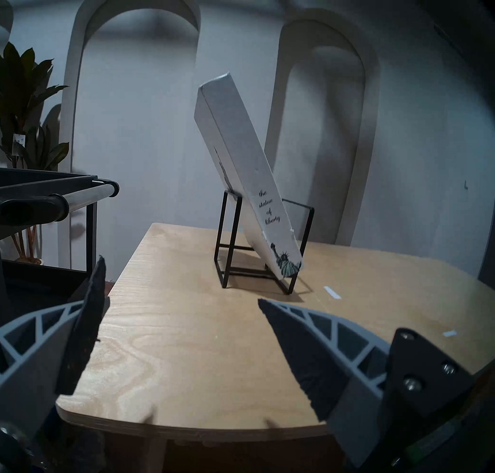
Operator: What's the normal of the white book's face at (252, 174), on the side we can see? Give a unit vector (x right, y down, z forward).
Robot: x=0.30, y=0.30, z=-0.91
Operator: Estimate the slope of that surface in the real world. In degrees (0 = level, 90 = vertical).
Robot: 89°
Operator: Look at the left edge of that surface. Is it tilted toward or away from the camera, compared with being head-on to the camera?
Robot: toward
